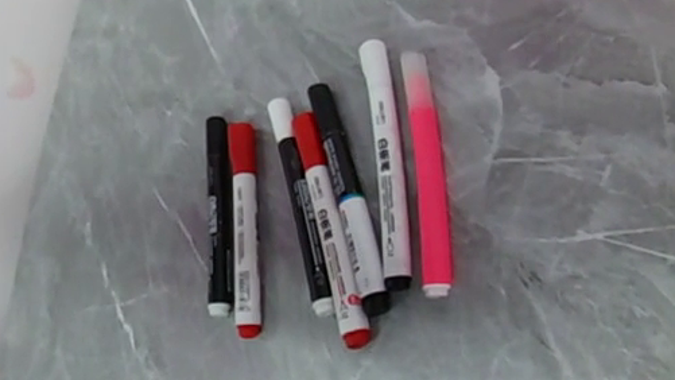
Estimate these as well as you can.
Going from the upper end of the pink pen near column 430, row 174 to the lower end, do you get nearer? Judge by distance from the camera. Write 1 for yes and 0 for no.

1

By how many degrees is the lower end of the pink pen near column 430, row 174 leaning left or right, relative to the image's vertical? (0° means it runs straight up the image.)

6° right

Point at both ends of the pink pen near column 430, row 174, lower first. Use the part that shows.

column 438, row 298 and column 412, row 52

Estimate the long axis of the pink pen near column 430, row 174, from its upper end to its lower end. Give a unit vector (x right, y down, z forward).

x=0.04, y=0.95, z=-0.32

